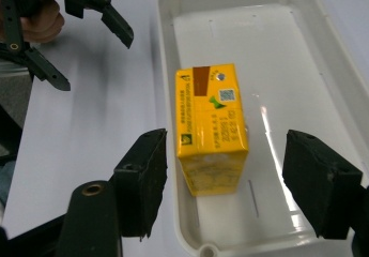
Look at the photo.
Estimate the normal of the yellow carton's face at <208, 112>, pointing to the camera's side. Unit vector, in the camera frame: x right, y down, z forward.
[-0.09, -0.47, -0.88]
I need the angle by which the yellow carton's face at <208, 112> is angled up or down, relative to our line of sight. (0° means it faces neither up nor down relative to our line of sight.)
32° up
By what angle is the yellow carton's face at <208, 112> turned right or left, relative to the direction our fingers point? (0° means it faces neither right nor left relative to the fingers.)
3° left
